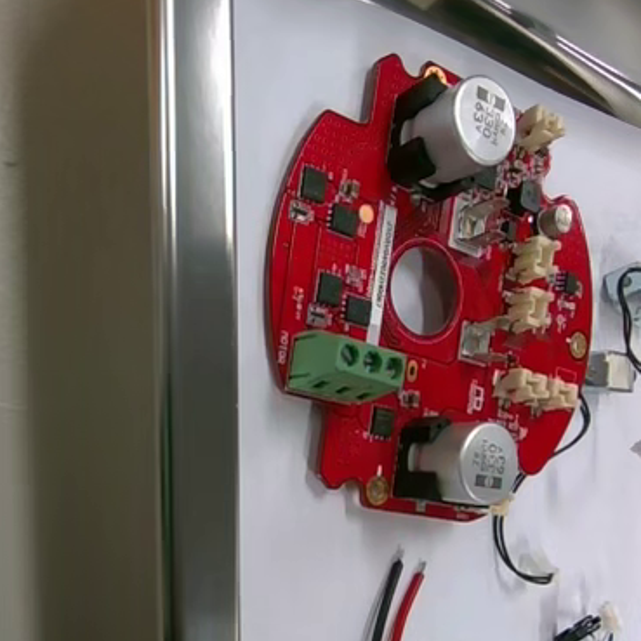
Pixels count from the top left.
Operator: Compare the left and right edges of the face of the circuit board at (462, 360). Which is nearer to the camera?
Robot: Left.
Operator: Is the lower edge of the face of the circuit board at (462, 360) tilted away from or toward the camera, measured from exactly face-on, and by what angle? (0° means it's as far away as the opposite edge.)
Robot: Toward by 4 degrees.
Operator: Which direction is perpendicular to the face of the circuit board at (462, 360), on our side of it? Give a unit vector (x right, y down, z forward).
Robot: (0.58, -0.12, -0.81)
